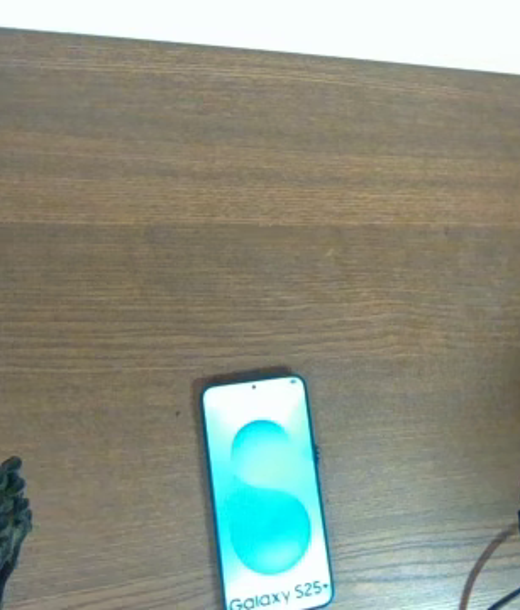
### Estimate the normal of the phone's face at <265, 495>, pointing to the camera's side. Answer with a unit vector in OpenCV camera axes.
(0.17, -0.18, -0.97)

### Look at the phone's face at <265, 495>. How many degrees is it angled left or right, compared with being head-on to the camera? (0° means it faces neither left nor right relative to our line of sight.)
right by 11 deg

